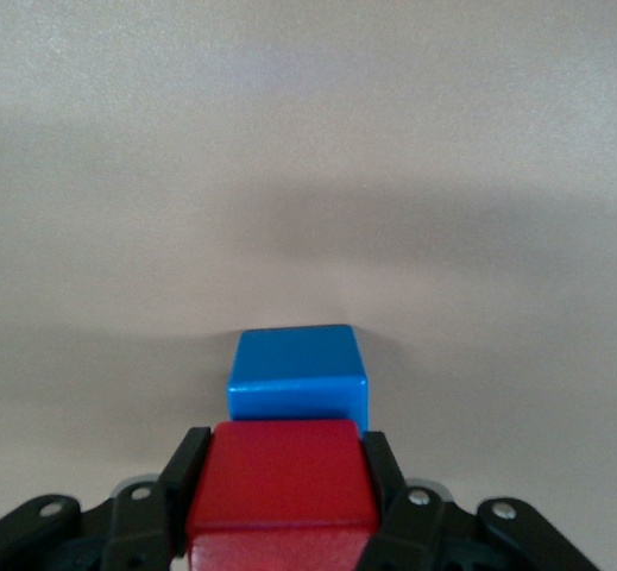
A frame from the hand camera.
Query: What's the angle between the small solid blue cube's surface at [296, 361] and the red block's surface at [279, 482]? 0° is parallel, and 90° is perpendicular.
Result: 3 degrees
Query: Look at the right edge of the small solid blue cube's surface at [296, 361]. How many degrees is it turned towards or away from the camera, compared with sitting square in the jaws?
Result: Towards by 1 degree
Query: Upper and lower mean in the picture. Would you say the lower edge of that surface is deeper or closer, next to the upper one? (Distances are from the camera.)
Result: Closer
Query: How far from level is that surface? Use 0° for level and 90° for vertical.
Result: 88 degrees
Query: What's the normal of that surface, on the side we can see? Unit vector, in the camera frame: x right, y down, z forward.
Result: x=-0.04, y=-0.94, z=-0.34
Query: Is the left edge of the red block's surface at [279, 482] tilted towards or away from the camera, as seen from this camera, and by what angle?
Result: Away by 3 degrees
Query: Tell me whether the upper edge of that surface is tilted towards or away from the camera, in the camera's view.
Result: Away
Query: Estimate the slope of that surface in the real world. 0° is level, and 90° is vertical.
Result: 87 degrees
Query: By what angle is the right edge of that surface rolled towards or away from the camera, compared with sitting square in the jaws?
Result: Away by 1 degree
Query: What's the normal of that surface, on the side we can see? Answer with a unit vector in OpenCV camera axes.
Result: x=0.00, y=-0.94, z=-0.35
